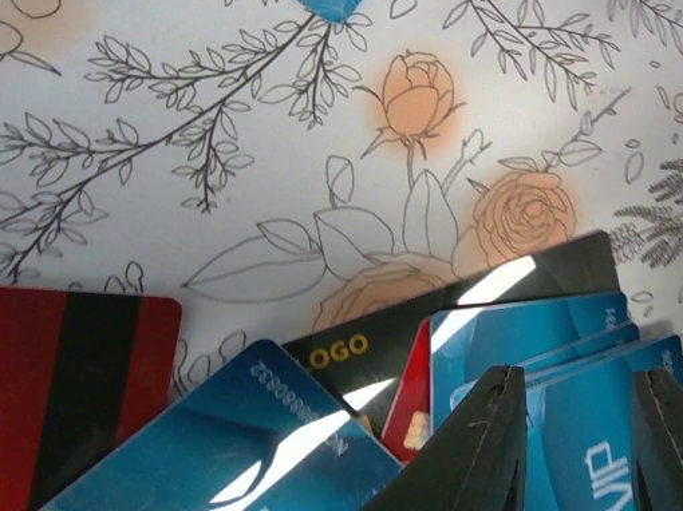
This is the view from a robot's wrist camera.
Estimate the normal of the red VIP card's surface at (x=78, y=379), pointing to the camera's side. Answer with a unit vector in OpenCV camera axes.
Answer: [0.11, 0.16, -0.98]
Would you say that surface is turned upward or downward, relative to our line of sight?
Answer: down
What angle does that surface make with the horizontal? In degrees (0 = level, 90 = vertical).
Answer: 1 degree
